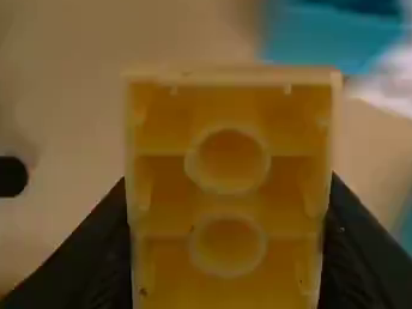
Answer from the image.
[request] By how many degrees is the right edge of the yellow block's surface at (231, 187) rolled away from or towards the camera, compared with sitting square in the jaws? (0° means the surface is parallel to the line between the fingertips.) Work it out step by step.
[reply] Normal (right, down, forward): x=-0.01, y=0.55, z=-0.84
Line between the fingertips: x=1.00, y=0.00, z=-0.05
Result: 1° away from the camera
